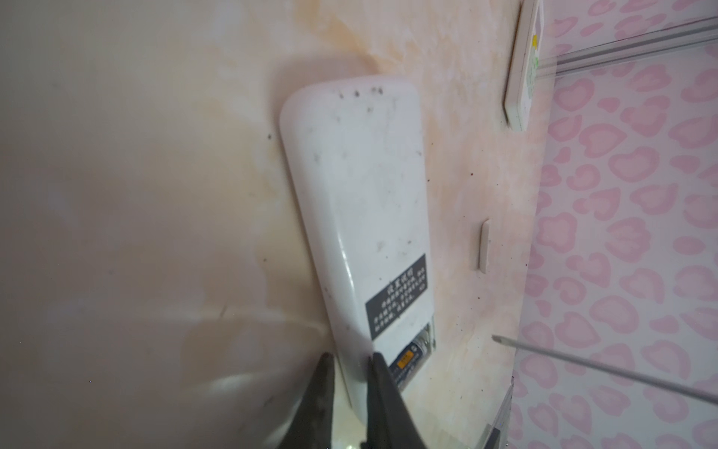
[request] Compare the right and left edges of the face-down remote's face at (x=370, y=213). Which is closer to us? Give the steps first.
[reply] Normal (right, down, forward): x=0.70, y=0.14, z=-0.70
Result: The left edge.
